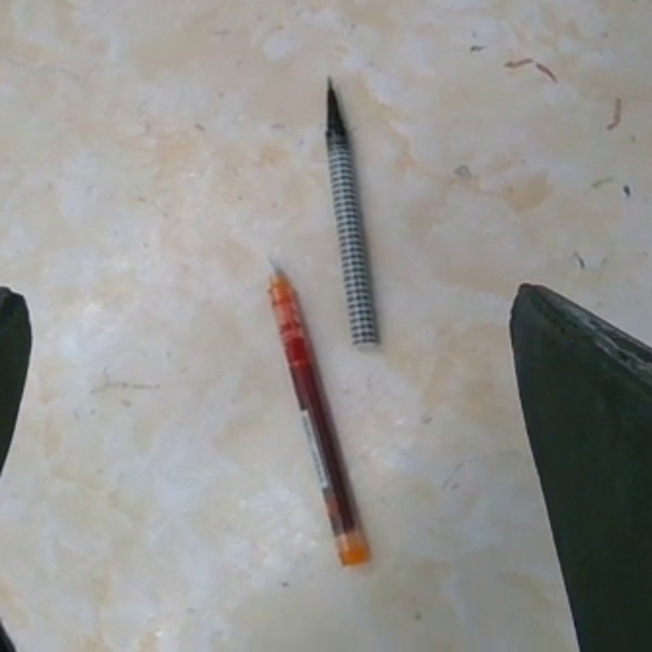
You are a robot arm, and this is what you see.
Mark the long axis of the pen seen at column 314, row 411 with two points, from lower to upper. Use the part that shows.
column 356, row 564 and column 275, row 270
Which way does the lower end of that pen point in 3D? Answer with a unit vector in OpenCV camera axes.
x=0.27, y=0.93, z=-0.24
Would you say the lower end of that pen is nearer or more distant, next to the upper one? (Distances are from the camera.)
nearer
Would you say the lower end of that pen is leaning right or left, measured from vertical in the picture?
right
